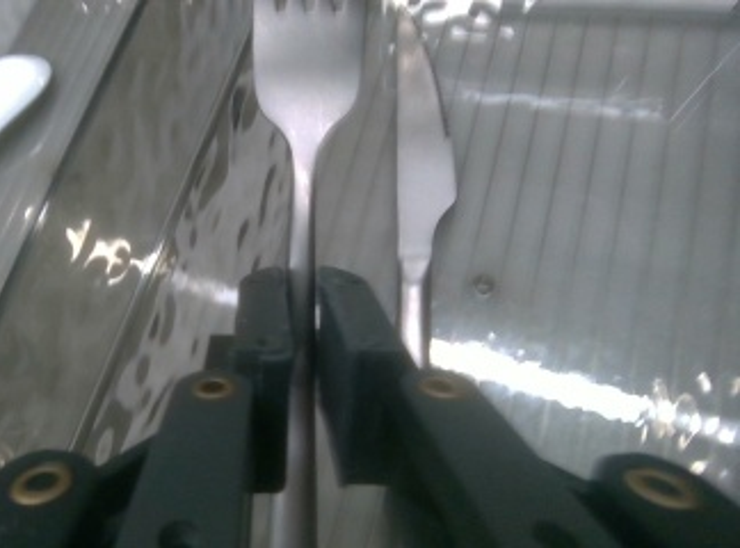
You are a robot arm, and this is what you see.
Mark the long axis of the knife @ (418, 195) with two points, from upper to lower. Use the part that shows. (421, 7) and (415, 365)
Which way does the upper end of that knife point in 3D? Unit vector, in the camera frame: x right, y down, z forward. [0.05, -0.94, 0.34]
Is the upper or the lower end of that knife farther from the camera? The upper end
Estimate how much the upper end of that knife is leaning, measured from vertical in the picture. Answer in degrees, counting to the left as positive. -1
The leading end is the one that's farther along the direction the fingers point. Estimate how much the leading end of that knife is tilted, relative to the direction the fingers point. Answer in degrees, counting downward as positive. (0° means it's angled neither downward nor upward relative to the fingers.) -54
